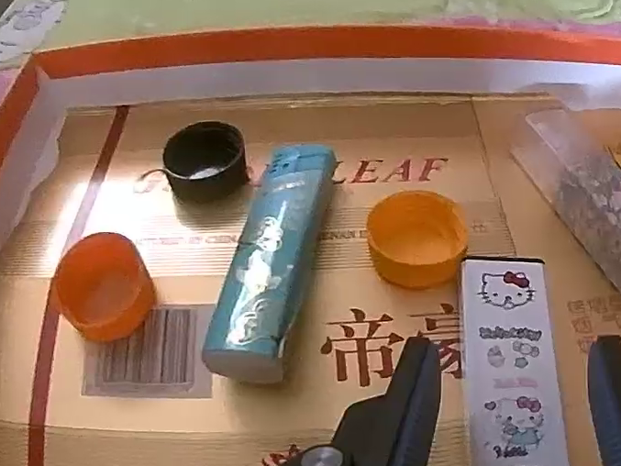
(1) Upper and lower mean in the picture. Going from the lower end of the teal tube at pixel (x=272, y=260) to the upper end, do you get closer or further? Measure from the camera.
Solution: further
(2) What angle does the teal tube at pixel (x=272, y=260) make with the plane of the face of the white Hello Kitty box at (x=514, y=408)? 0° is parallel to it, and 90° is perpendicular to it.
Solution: 7°
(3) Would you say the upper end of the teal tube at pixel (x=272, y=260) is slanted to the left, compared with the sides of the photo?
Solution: no
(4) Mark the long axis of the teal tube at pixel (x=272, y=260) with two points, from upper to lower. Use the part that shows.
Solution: (x=311, y=140) and (x=240, y=382)
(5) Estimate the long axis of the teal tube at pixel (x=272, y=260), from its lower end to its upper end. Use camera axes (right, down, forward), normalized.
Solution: [0.20, -0.73, 0.66]
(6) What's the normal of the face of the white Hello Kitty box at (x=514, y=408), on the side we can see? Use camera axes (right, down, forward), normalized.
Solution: [-0.08, -0.58, -0.81]
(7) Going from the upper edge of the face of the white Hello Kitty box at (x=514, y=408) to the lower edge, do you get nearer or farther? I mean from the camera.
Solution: nearer
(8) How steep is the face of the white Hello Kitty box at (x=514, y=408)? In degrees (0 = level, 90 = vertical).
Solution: 4°
